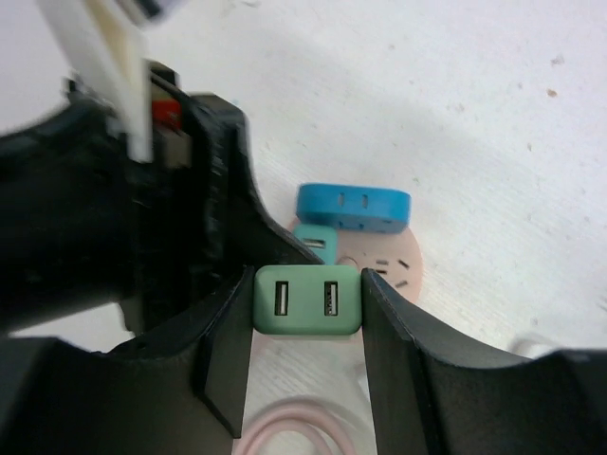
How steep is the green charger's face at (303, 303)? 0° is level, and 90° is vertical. 5°
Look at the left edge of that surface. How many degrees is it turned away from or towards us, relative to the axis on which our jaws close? 0°
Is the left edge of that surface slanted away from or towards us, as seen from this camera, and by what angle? away from us by 1°
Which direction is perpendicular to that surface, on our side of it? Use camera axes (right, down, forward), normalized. x=-0.02, y=-0.12, z=-0.99
